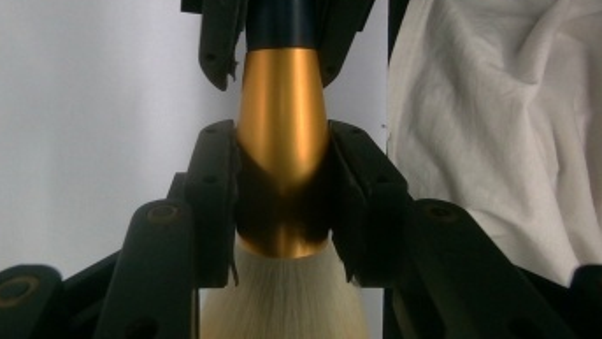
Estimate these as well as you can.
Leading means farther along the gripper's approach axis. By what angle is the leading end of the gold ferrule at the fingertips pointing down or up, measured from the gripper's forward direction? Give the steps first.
Ends: upper (284,48); lower (280,257)
Axis, lower to upper (right, down, forward): x=0.02, y=-0.99, z=-0.10
Fingers: x=-0.14, y=-0.40, z=0.91
Result: 72 degrees up

